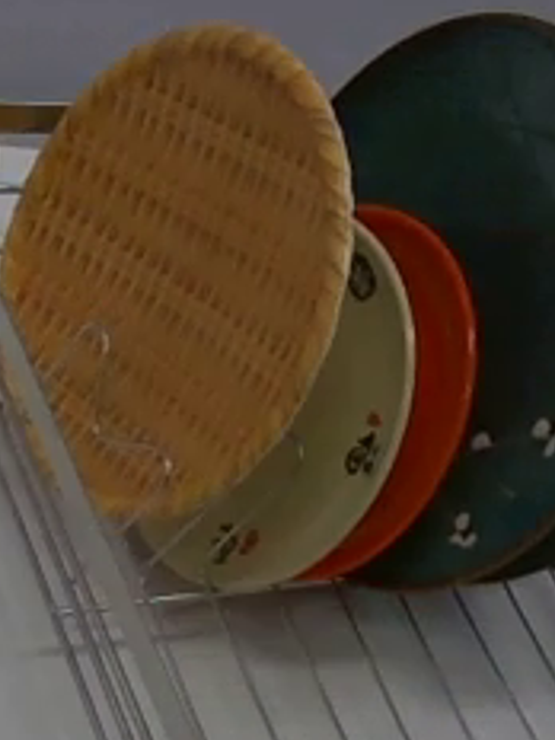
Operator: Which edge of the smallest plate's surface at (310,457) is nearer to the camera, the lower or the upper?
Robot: Lower.
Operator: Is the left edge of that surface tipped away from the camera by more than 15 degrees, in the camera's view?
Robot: Yes.
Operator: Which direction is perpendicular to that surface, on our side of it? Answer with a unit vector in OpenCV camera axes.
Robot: [-0.65, -0.25, -0.72]
